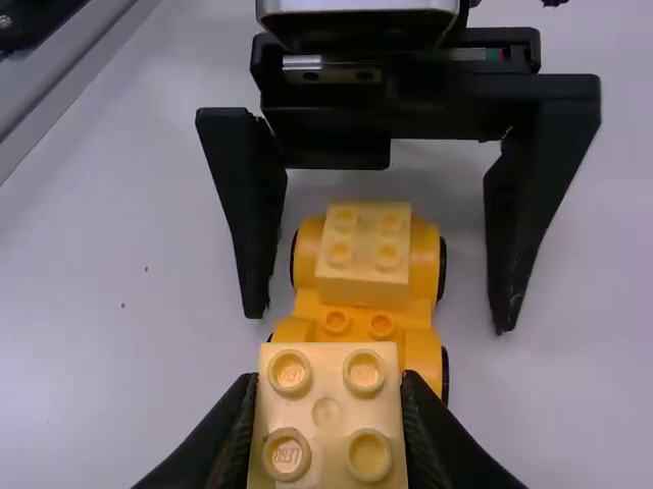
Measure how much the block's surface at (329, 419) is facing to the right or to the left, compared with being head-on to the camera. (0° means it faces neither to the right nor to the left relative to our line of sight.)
Left by 2°.

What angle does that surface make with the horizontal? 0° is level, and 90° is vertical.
8°.

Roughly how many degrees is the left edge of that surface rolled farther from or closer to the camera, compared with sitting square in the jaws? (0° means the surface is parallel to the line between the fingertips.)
Farther by 2°.

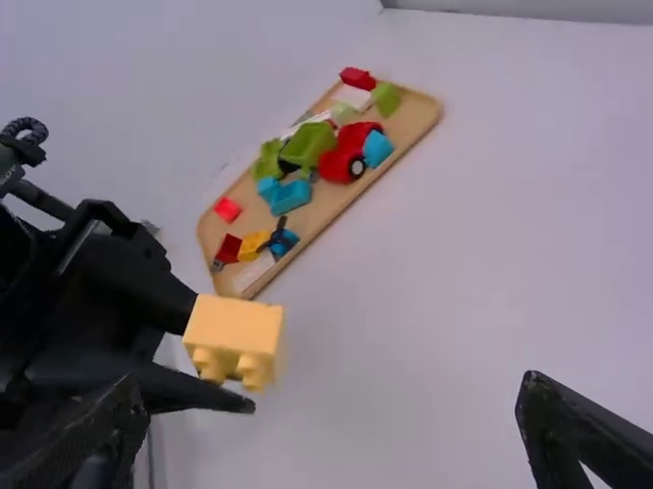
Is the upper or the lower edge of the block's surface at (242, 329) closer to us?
Lower.

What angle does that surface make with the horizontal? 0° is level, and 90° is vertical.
37°.

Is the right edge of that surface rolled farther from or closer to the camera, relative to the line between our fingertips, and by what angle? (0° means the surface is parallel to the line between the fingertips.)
Farther by 4°.

